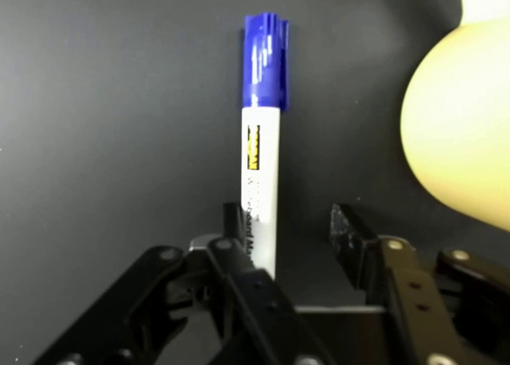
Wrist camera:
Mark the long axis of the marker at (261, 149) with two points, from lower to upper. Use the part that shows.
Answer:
(256, 276) and (267, 12)
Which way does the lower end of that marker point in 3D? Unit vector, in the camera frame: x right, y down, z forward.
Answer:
x=-0.04, y=0.99, z=0.12
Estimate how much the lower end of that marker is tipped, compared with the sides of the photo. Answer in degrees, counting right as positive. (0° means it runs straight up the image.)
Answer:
-2
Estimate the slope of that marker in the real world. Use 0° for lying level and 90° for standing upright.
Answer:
1°
